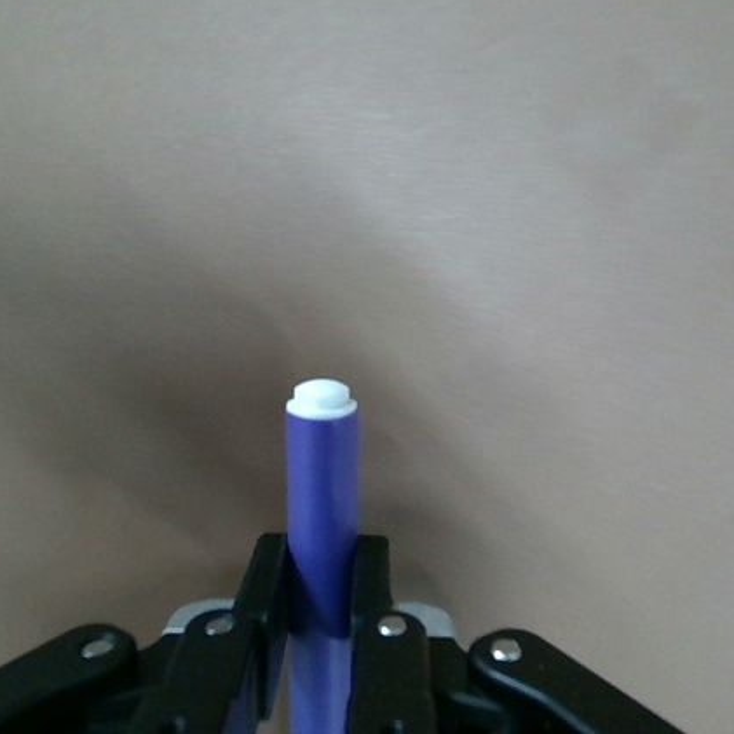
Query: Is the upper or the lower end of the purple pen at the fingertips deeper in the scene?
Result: lower
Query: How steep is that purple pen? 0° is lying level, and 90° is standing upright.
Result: 4 degrees
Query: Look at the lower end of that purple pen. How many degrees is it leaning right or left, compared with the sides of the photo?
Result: 0 degrees
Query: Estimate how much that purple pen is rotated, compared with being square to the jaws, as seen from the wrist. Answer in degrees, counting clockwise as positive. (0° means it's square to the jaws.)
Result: 2
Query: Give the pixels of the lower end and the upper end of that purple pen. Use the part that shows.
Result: (320, 733) and (322, 379)
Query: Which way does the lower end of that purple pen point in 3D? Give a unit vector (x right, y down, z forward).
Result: (-0.02, 0.96, 0.27)
